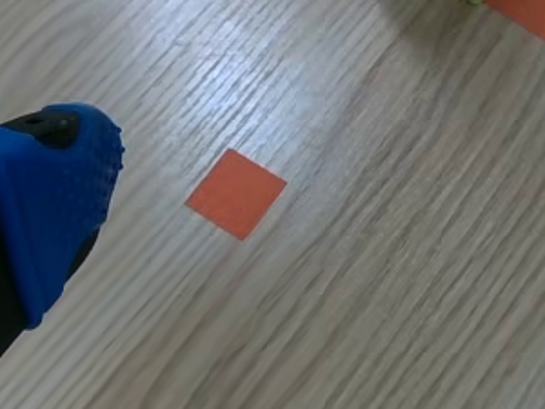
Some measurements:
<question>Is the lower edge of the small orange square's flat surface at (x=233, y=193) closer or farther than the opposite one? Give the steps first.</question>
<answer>Normal (right, down, forward): (-0.10, -0.26, -0.96)
Result: Closer.</answer>
